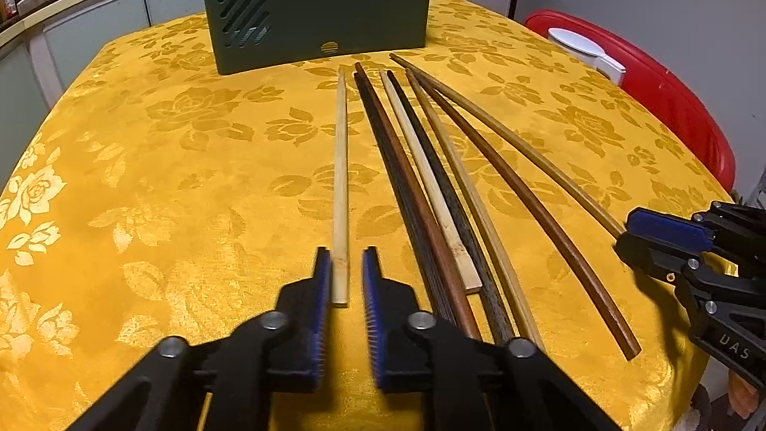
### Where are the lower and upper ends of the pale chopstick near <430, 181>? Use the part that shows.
<472, 293> and <380, 72>

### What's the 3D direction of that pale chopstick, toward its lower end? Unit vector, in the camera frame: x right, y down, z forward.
(0.19, 0.76, -0.63)

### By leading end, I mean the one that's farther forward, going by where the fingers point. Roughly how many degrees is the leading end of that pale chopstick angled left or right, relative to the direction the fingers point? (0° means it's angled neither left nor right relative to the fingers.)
Left by 6 degrees

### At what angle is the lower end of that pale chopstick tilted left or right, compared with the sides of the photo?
Right by 23 degrees

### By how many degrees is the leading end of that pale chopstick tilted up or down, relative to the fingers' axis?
Up by 28 degrees

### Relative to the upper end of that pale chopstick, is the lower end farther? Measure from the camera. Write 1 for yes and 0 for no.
0

